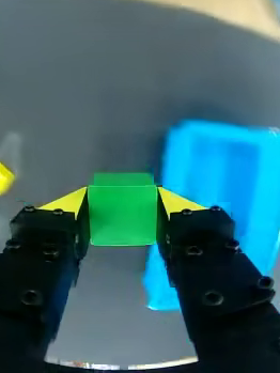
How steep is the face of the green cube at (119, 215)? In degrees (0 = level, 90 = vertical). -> 9 degrees
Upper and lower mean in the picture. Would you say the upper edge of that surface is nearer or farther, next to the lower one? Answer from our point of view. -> Nearer
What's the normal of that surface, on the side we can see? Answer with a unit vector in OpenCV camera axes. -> (0.05, 0.33, -0.94)
